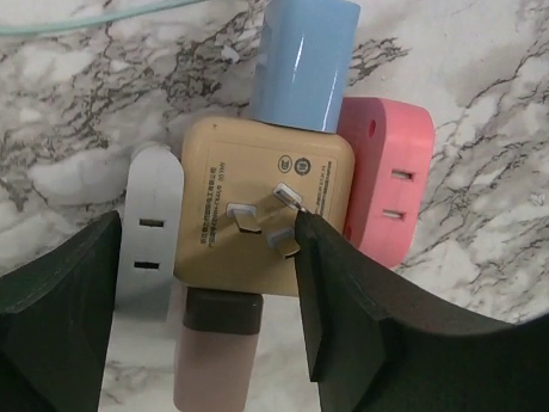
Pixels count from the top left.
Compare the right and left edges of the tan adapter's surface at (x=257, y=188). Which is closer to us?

Left

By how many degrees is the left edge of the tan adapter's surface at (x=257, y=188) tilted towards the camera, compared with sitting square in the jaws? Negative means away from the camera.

7

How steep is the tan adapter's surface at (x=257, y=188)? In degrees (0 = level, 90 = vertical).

9 deg

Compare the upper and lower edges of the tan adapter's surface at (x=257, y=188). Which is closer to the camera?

Upper

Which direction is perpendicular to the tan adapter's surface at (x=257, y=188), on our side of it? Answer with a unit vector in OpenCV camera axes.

[0.21, 0.19, -0.96]

